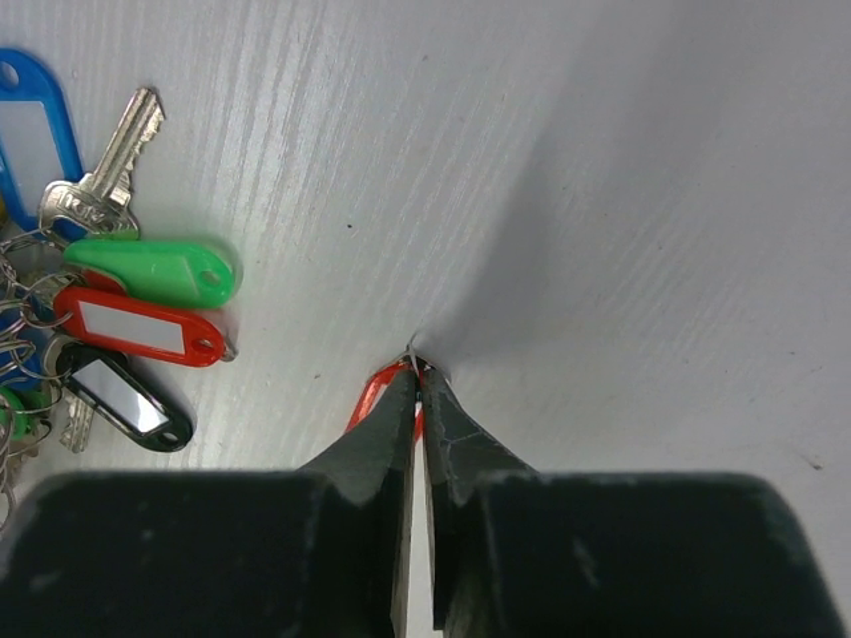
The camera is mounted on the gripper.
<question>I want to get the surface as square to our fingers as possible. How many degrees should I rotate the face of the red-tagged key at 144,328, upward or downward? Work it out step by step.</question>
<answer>Normal (right, down, forward): (-0.06, 0.63, -0.77)
Fingers: (0.00, -0.77, 0.63)
Result: turn it 11 deg downward</answer>
